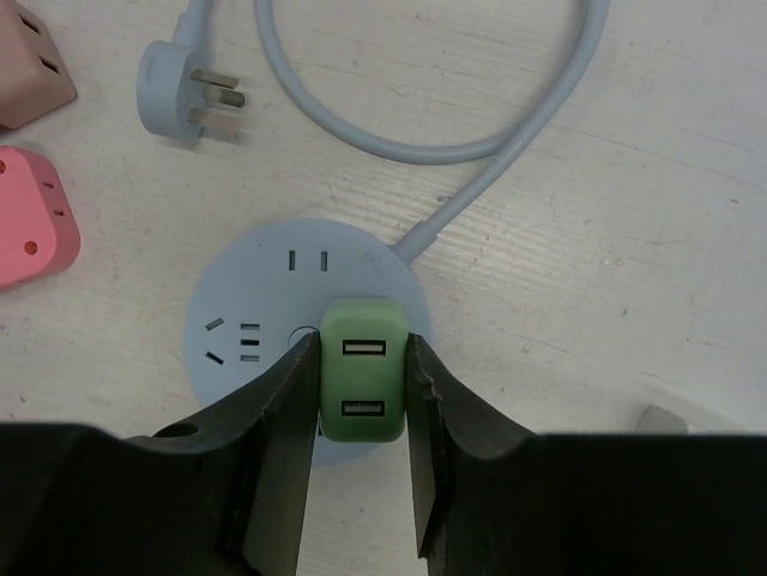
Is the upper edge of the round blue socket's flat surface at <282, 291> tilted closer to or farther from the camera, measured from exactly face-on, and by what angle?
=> closer to the camera by 1 degree
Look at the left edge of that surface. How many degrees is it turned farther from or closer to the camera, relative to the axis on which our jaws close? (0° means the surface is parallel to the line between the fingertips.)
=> closer to the camera by 1 degree
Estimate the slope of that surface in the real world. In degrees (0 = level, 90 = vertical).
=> 3 degrees
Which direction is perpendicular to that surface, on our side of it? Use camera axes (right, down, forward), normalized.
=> [0.02, 0.02, -1.00]
